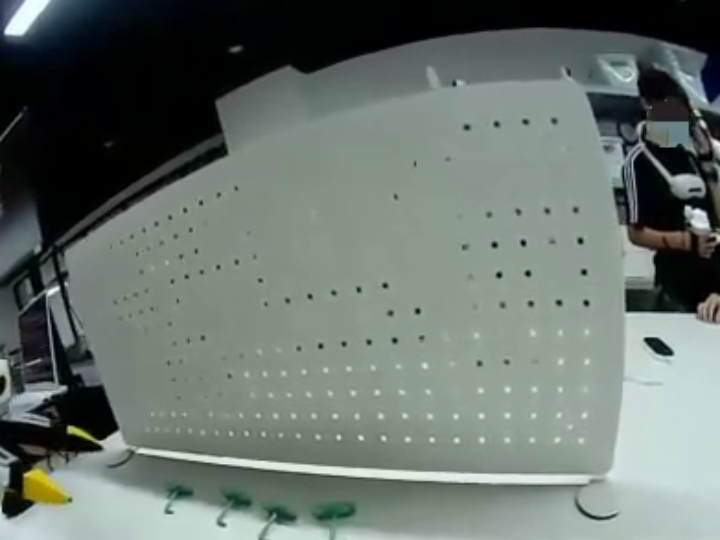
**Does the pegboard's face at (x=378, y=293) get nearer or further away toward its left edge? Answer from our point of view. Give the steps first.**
Normal (right, down, forward): x=-0.31, y=0.11, z=-0.94
Result: further away

